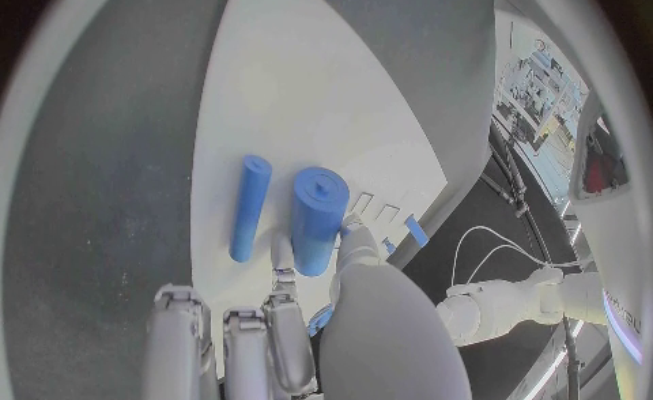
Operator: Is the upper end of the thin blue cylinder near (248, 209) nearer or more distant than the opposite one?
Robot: Nearer
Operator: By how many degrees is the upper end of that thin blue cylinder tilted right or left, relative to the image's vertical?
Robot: 12° right
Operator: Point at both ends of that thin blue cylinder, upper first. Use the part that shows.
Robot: (260, 157) and (238, 262)
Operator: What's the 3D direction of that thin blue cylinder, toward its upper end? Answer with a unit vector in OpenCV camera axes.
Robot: (0.46, -0.81, -0.36)
